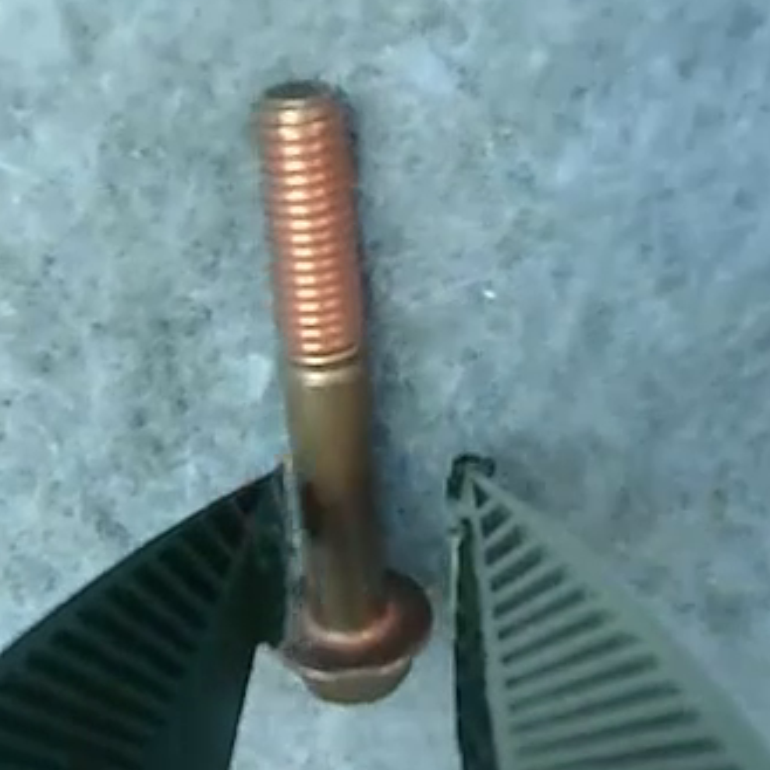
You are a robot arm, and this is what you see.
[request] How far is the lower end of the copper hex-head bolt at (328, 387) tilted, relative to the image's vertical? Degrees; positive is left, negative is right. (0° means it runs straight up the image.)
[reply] -7
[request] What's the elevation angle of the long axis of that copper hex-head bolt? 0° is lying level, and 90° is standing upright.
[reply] 7°
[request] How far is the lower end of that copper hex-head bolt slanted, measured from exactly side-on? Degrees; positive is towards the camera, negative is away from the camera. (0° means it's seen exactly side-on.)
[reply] -29
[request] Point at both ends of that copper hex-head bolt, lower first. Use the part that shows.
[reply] (365, 701) and (292, 82)
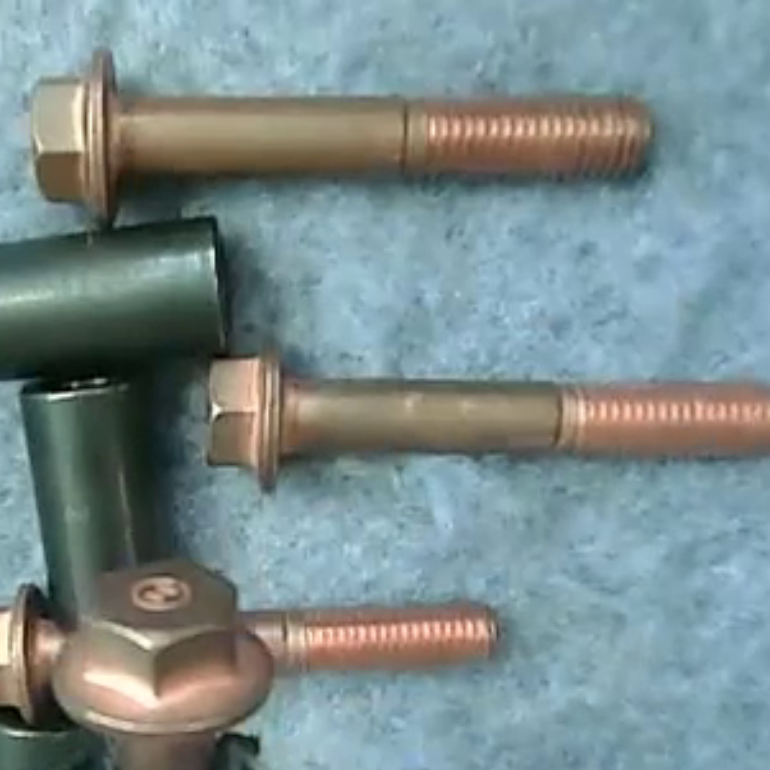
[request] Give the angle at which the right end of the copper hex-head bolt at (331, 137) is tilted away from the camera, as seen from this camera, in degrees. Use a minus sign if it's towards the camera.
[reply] 6
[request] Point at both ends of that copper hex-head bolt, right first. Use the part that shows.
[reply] (651, 136) and (31, 137)
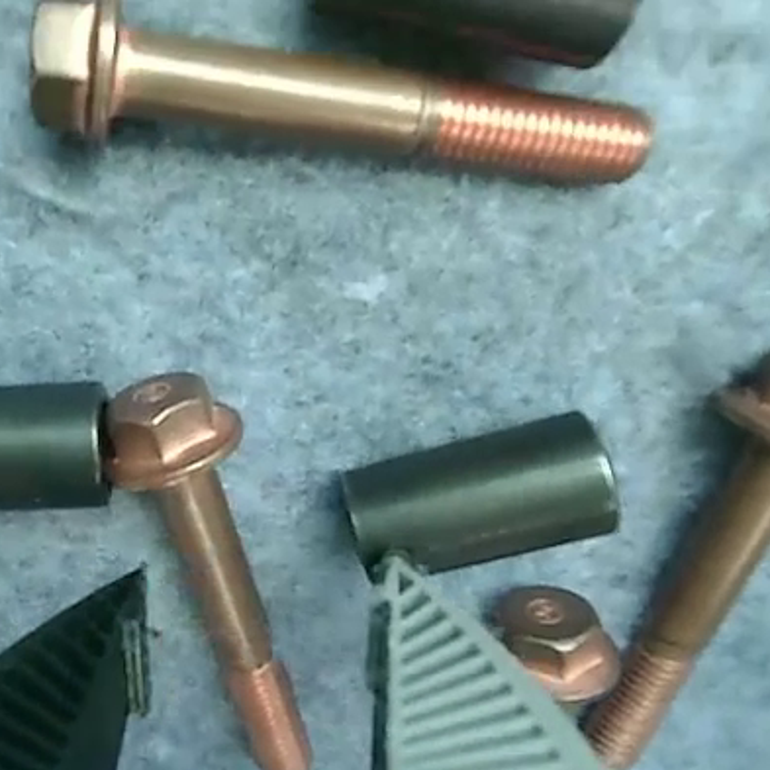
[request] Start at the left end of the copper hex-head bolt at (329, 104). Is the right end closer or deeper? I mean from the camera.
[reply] Deeper
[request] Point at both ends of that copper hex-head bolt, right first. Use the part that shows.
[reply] (647, 155) and (30, 56)
